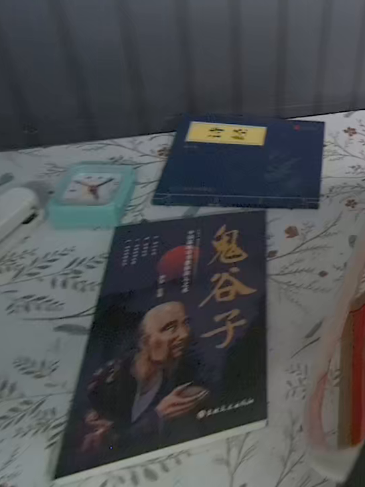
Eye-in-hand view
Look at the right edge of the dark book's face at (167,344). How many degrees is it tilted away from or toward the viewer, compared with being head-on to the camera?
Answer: toward by 9°
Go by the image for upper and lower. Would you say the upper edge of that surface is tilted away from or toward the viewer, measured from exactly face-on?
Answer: away
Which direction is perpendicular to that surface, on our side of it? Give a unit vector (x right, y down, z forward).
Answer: x=-0.11, y=-0.57, z=-0.81
